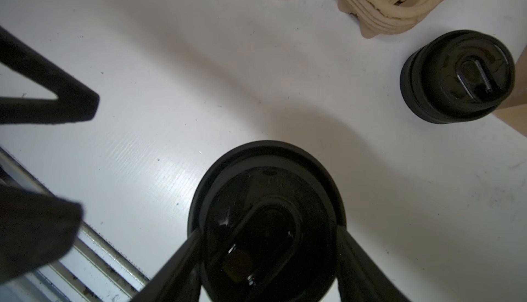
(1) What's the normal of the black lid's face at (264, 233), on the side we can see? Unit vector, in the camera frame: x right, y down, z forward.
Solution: (-0.04, 0.01, -1.00)
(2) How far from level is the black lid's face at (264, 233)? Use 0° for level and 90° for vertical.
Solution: 2 deg
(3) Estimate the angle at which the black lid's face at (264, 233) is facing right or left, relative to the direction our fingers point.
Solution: left by 1 deg
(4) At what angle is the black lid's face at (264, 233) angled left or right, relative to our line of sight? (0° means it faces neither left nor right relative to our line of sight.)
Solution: left by 2 deg
